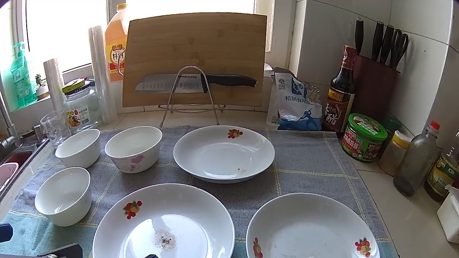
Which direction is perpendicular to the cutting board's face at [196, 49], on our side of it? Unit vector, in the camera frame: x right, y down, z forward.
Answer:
[-0.02, 0.06, -1.00]
